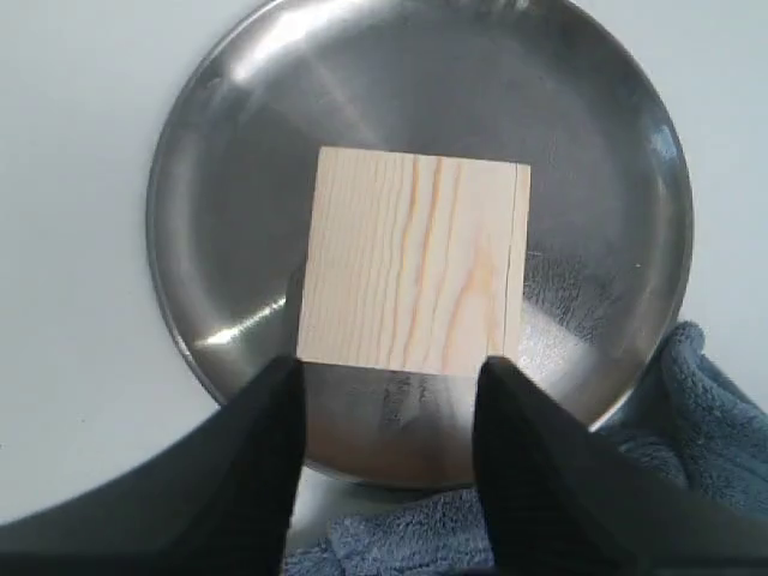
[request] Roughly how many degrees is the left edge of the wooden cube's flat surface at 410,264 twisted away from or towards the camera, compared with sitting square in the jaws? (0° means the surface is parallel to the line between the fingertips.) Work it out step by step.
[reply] Normal (right, down, forward): (-0.02, -0.11, -0.99)
Line between the fingertips: (1.00, 0.02, 0.02)
Result: 2° away from the camera
